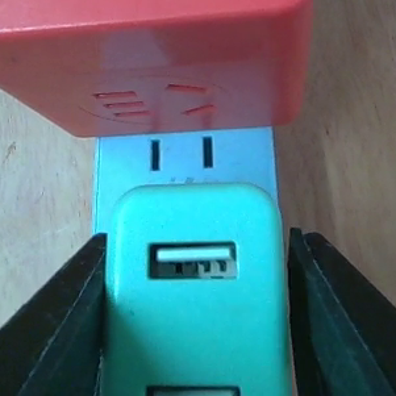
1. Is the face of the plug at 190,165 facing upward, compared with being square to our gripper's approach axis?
yep
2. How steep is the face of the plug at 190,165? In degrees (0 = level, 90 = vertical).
5 degrees
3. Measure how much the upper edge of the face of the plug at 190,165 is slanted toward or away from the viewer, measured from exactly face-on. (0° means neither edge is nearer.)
6 degrees away
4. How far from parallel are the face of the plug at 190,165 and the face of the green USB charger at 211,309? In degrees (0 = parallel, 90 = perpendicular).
1 degree
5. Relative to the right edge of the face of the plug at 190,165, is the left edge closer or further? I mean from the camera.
further
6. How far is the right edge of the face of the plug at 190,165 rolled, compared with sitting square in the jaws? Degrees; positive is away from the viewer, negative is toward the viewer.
-7
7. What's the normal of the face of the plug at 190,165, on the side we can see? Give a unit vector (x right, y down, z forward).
(-0.15, -0.04, -0.99)
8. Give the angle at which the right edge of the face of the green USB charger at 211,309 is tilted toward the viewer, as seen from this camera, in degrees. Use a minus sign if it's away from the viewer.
6
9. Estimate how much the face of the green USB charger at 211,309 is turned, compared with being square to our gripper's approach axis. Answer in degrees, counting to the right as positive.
-9
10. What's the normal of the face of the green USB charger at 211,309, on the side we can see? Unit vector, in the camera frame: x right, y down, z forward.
(-0.13, -0.06, -0.99)
